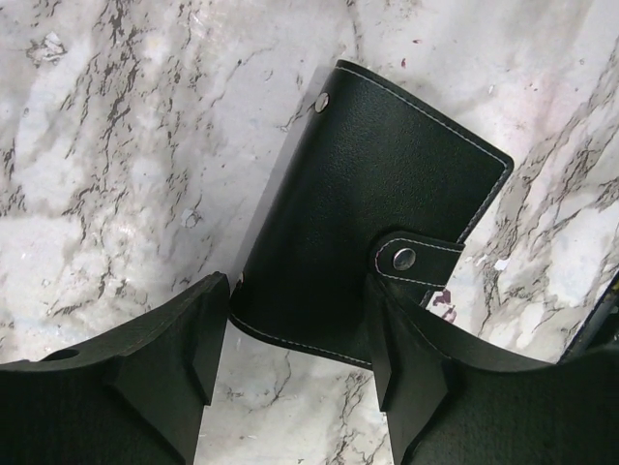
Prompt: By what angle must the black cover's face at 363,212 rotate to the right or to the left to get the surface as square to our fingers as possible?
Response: turn it left by 13°

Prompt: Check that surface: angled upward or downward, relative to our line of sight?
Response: down

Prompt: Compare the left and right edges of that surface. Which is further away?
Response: right

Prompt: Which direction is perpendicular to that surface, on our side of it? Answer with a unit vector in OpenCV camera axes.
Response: (0.18, 0.29, -0.94)

